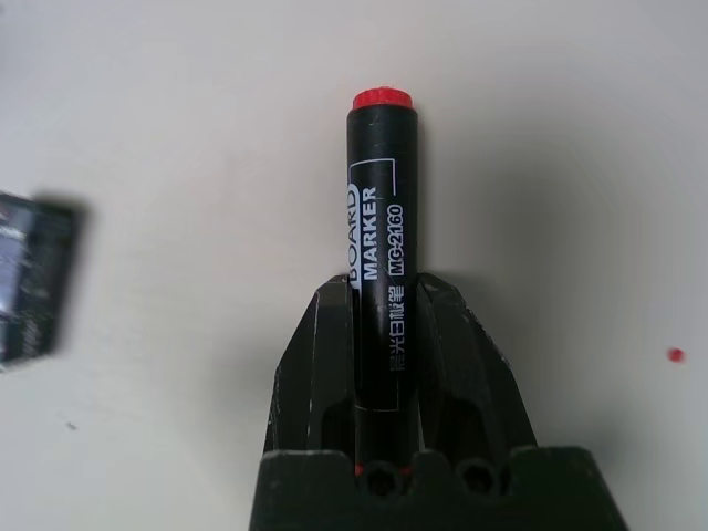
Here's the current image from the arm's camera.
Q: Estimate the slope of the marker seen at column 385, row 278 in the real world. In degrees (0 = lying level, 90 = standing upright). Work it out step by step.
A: Ends: upper column 377, row 88; lower column 392, row 473
Axis, lower to upper (right, down, forward): (-0.04, -1.00, 0.02)
Up: (0.05, -0.01, -1.00)
Result: 1°
